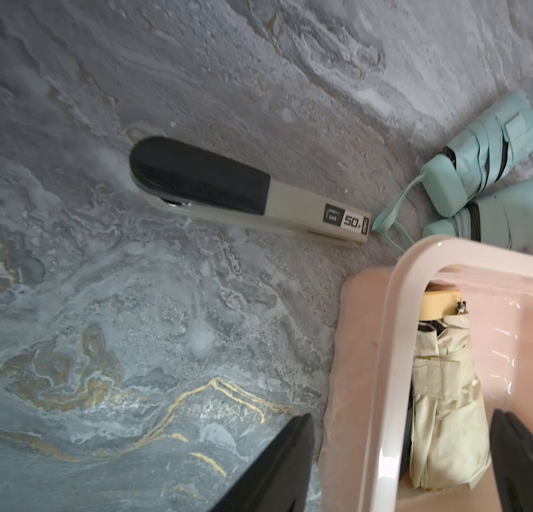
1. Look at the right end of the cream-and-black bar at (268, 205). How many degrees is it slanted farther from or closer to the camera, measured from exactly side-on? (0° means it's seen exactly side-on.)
Farther from the camera by 16°
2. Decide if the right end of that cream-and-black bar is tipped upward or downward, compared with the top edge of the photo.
Downward
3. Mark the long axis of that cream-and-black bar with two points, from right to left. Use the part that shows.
(368, 233) and (128, 165)
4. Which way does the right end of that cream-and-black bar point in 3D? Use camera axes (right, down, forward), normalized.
x=0.95, y=0.16, z=0.28
